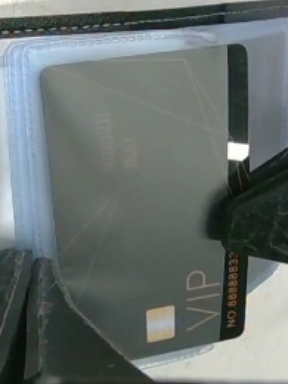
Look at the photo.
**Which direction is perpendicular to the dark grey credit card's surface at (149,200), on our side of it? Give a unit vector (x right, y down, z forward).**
x=0.45, y=0.23, z=-0.86

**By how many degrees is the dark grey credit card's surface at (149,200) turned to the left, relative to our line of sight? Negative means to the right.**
-28

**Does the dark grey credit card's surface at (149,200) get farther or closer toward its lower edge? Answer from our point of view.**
farther

